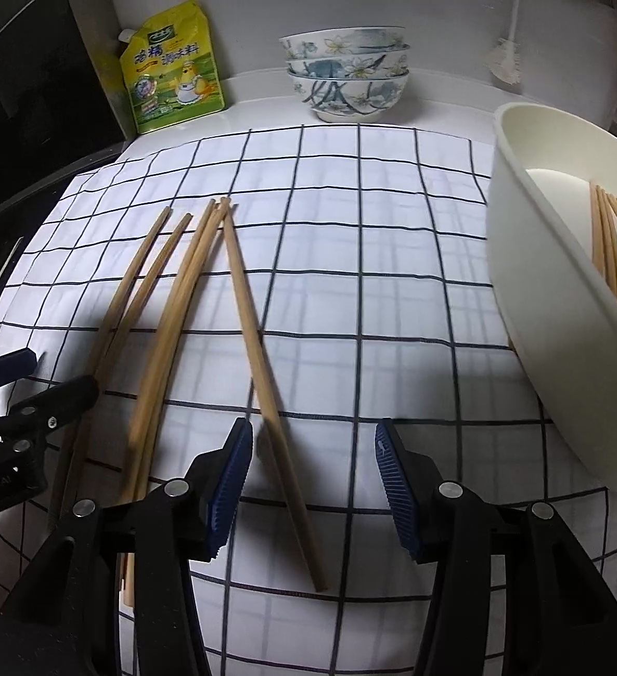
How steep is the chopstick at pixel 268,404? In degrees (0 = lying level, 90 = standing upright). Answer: 1°
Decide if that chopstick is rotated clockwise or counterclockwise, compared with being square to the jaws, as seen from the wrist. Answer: Counterclockwise
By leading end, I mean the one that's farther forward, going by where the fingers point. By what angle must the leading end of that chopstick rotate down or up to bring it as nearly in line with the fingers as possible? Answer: Turn it 49° down
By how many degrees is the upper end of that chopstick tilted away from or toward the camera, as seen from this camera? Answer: 28° away from the camera
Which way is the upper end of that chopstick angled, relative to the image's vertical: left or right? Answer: Left
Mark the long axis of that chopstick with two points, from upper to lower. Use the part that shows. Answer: 227,212 and 323,590
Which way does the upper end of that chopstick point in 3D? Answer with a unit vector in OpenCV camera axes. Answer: (-0.27, -0.84, 0.47)
